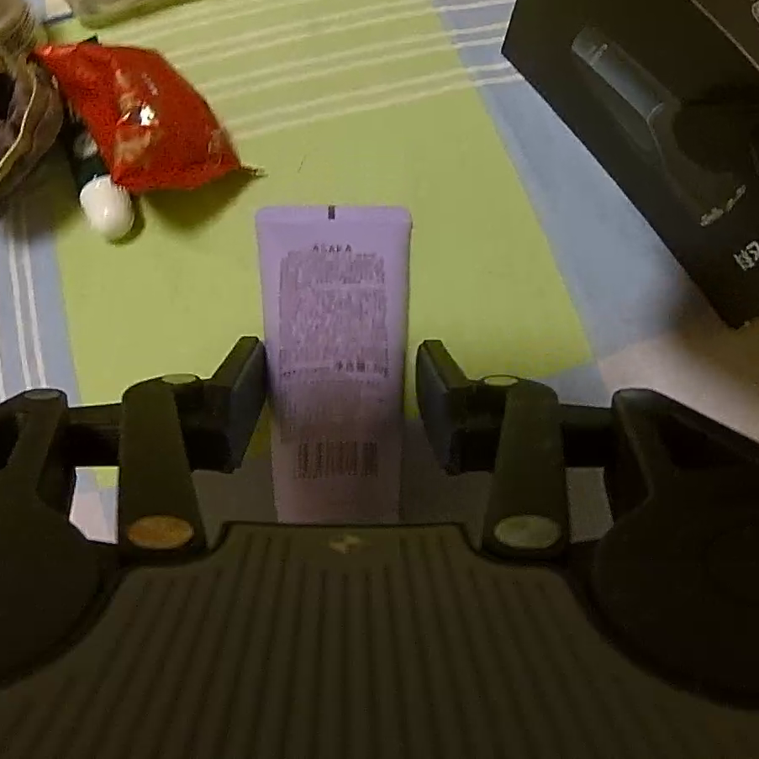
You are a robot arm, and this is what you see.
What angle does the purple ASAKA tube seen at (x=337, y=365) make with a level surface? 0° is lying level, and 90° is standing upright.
25°
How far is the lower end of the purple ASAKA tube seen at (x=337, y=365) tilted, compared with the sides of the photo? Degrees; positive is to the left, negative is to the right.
-2
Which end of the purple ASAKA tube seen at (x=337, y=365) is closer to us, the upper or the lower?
upper
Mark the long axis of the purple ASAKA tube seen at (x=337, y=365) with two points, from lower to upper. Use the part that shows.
(x=342, y=524) and (x=332, y=204)
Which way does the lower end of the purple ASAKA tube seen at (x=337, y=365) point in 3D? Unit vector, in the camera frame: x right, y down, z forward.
(0.02, 0.95, 0.32)
